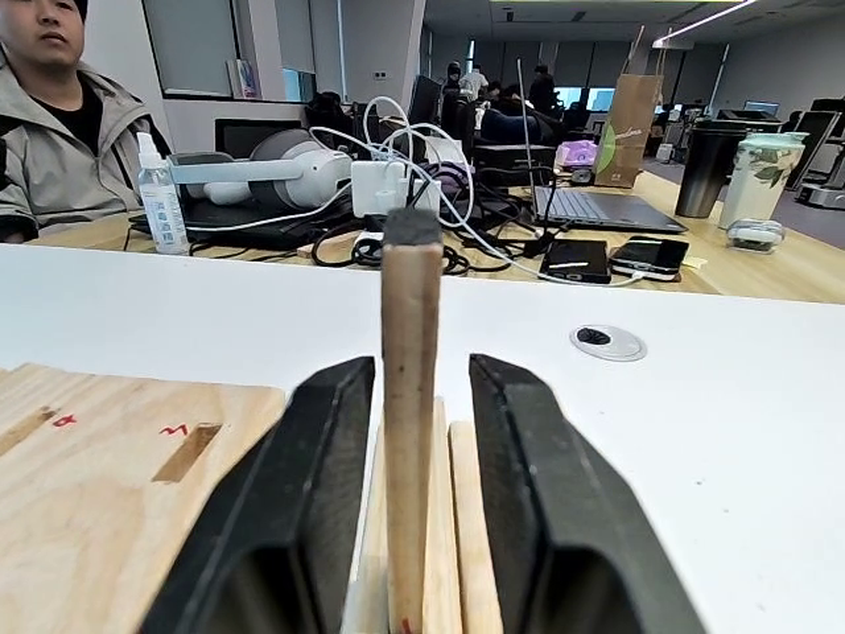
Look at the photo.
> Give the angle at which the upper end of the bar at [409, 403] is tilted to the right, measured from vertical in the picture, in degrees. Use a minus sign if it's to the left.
2
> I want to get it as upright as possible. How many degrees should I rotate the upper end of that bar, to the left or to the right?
Turn it to the left by 1°
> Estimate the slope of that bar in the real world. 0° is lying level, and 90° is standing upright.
84°
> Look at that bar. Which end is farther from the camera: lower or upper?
The lower end
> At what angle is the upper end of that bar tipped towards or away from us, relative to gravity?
Away from us by 6°
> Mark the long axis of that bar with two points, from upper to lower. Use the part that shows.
[414, 208] and [402, 633]
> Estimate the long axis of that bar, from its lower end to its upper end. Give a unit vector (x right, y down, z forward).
(0.04, -0.94, -0.34)
